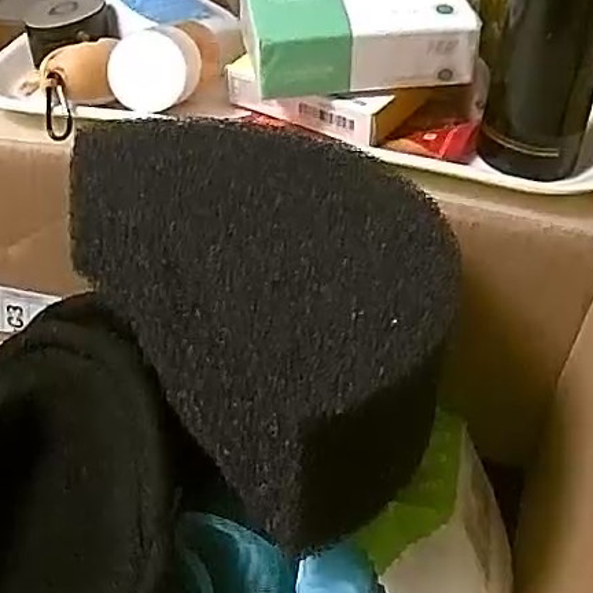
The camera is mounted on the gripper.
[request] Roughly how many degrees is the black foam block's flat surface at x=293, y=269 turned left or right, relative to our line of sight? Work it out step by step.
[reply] Normal (right, down, forward): (0.03, -0.79, -0.62)
Result: right by 3°
